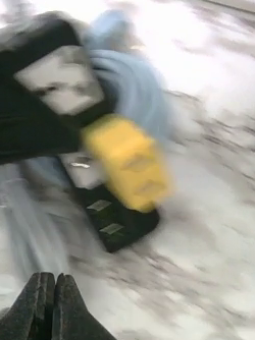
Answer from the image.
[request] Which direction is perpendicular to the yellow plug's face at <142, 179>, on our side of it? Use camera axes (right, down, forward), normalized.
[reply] x=0.45, y=0.46, z=-0.77
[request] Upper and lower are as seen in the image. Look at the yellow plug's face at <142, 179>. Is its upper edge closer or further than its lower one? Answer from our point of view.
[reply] closer
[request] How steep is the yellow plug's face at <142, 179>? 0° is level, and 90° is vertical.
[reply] 61 degrees
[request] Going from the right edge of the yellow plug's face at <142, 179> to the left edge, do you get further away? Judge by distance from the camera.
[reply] no
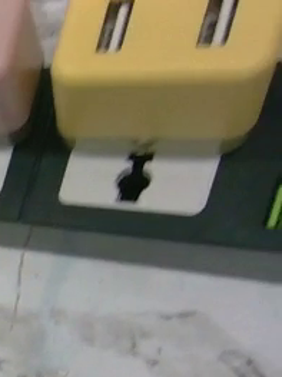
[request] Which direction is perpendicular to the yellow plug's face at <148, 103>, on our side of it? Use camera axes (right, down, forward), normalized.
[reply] x=-0.16, y=0.92, z=-0.37
